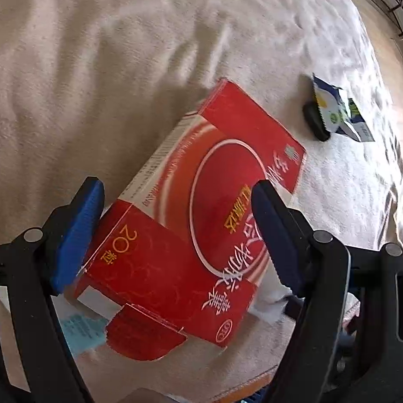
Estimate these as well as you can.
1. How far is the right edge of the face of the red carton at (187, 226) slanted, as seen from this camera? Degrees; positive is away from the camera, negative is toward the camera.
25
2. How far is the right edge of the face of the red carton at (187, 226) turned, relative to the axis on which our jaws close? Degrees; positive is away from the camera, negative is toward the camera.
22
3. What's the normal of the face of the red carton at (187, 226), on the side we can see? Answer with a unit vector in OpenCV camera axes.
x=0.47, y=-0.19, z=-0.86
